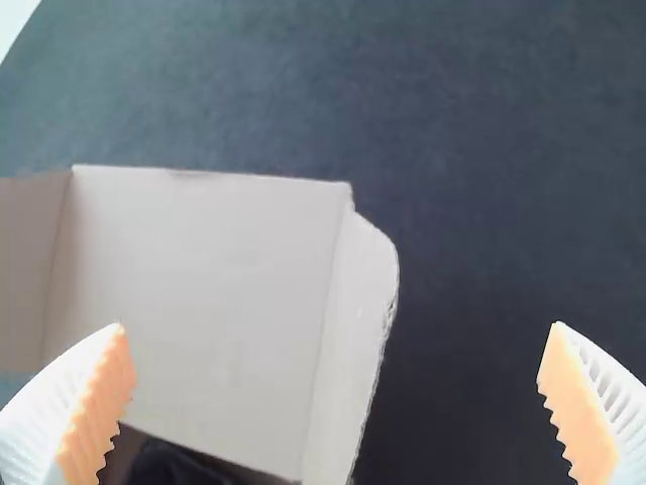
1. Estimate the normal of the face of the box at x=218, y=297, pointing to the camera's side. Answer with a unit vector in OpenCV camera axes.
(-0.29, -0.17, -0.94)
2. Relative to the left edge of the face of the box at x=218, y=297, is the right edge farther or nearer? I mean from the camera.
Nearer.
